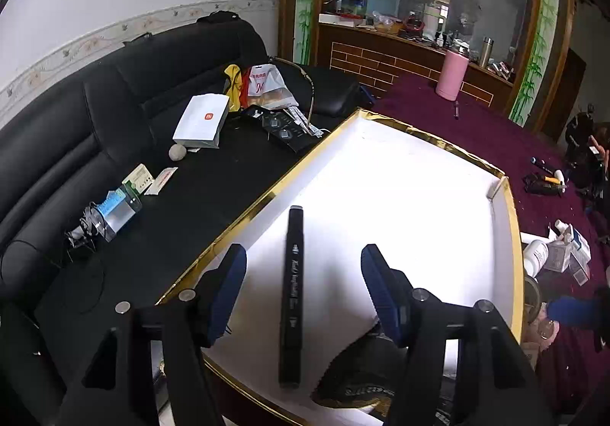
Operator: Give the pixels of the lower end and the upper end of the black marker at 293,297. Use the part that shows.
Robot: 289,387 and 297,205
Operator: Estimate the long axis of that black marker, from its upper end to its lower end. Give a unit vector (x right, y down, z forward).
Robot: (-0.01, 0.78, -0.63)
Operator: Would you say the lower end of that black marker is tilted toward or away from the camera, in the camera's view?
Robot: Toward
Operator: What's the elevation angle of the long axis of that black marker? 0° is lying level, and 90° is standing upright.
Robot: 1°
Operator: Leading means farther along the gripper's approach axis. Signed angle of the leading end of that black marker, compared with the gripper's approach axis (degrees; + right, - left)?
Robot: 1
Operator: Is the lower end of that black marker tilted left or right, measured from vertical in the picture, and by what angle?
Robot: Left by 2°
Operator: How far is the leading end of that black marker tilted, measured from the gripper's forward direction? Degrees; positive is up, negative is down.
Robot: 29
